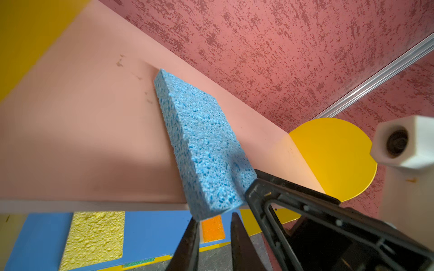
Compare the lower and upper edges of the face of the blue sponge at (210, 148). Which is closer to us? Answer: Lower.
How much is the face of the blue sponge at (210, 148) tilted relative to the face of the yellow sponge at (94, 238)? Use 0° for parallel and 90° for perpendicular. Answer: 2°.
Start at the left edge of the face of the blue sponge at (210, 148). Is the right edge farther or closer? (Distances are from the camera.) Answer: Farther.
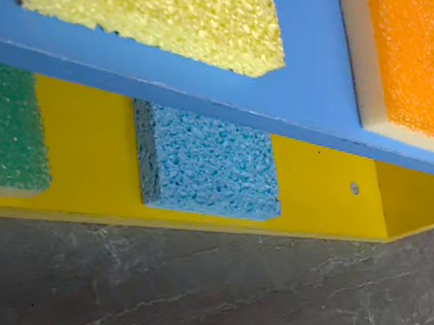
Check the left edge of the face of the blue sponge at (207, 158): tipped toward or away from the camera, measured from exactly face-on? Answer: Toward.
